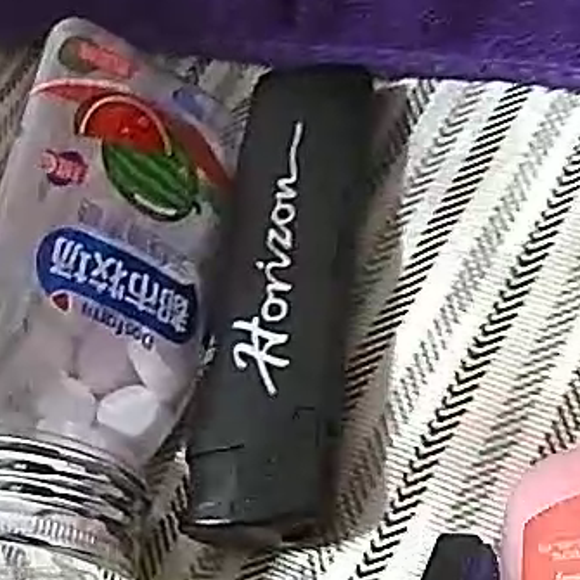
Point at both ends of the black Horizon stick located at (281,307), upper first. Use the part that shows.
(321,64) and (254,552)
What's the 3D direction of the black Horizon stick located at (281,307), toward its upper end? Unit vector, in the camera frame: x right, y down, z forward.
x=0.12, y=-0.87, z=0.48
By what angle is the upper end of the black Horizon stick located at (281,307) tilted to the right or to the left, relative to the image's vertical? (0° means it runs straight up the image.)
8° to the right
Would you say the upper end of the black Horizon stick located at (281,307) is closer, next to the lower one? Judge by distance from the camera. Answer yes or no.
No
